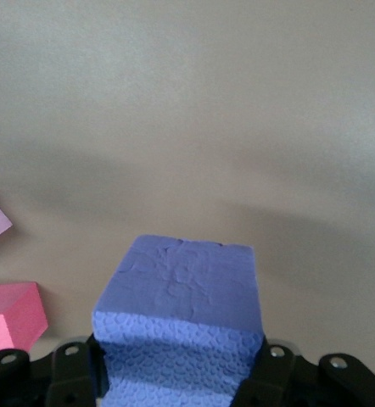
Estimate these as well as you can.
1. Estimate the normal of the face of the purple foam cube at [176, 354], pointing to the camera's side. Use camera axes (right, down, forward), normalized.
(-0.15, 0.26, -0.95)
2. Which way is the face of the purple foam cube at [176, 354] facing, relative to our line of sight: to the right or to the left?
To the left
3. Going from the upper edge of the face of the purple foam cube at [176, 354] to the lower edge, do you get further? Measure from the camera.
Yes
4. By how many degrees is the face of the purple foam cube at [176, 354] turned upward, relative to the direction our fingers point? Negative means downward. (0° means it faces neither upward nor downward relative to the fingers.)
-11
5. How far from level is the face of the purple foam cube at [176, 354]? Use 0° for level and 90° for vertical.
3°
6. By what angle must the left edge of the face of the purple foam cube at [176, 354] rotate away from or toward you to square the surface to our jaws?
Turn it toward me by 6°
